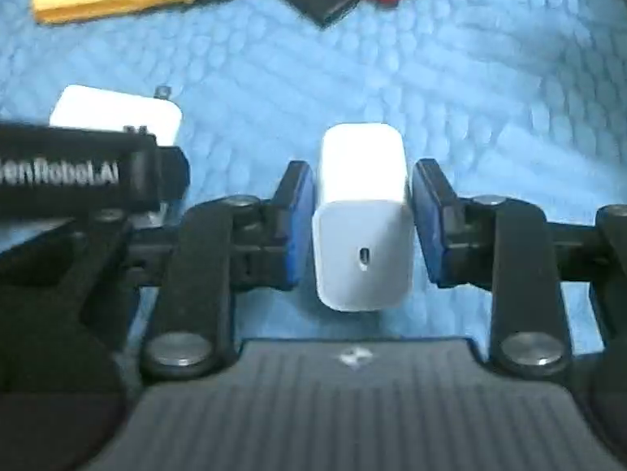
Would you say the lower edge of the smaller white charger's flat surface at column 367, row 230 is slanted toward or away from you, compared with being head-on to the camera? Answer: away
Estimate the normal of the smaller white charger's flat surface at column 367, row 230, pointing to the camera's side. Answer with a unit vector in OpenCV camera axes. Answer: [0.01, 0.49, -0.87]
